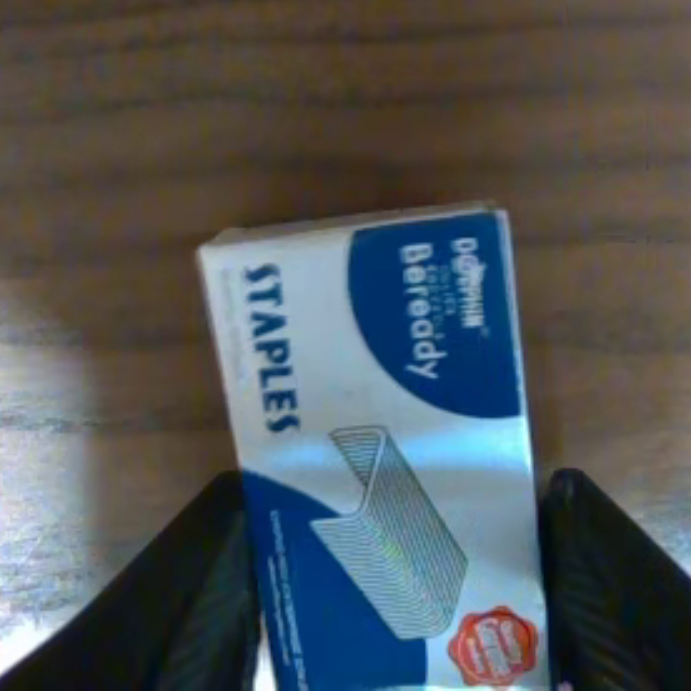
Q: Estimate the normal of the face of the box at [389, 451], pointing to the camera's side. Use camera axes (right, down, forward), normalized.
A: [-0.06, 0.26, -0.96]
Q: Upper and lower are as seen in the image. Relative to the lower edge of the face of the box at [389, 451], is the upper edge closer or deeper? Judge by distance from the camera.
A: closer
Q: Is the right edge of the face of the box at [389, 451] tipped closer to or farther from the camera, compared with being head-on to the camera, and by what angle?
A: 1° closer
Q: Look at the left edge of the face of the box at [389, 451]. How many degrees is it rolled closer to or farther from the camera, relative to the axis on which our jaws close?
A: 0°
